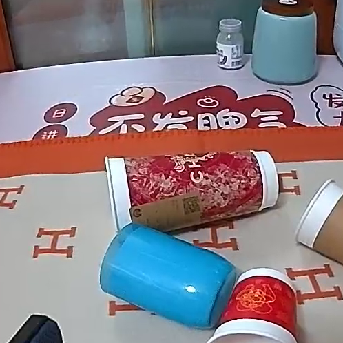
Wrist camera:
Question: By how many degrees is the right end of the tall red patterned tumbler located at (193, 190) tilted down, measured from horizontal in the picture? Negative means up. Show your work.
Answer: Ends: right (280, 185); left (107, 195)
Result: -3

